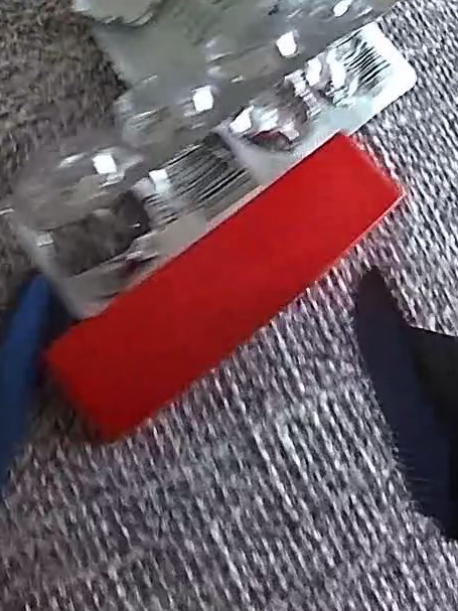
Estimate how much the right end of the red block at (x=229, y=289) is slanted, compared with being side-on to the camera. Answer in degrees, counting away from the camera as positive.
13
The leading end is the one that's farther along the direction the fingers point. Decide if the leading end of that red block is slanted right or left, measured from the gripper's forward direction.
Right
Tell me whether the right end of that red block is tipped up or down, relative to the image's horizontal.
Up
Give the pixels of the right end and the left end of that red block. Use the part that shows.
(x=379, y=163) and (x=74, y=407)
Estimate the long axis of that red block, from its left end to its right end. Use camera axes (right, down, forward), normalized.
x=0.76, y=-0.62, z=0.19
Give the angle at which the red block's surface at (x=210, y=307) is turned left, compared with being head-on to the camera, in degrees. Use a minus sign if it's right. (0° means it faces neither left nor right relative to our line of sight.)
-9
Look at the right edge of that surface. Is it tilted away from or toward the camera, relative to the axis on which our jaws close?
Away
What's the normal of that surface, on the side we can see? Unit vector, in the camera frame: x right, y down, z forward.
x=0.19, y=-0.06, z=-0.98
